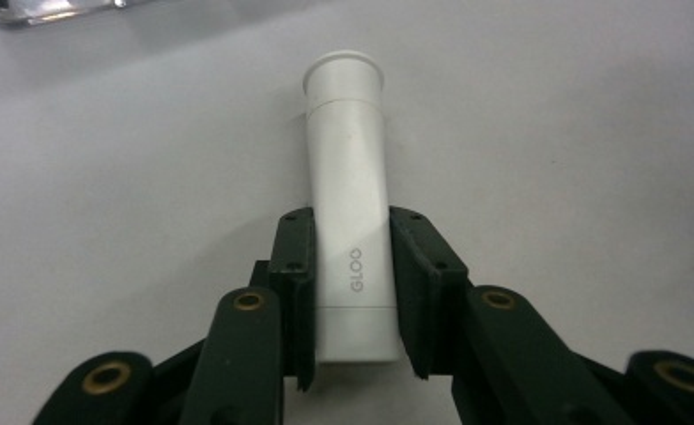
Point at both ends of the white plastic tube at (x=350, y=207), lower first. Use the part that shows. (x=359, y=361) and (x=341, y=51)
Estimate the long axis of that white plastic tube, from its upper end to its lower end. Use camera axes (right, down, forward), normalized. x=0.05, y=0.95, z=-0.30
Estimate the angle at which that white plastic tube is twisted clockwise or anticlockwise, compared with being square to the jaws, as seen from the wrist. Anticlockwise by 2 degrees.
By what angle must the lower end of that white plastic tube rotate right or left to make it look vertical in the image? Turn it left by 3 degrees.
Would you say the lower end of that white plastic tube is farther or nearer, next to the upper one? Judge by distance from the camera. Nearer.
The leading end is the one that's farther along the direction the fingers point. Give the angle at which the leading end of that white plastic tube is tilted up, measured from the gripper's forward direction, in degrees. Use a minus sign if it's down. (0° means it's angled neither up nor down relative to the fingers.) 55
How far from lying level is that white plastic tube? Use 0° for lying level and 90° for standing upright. 9 degrees.
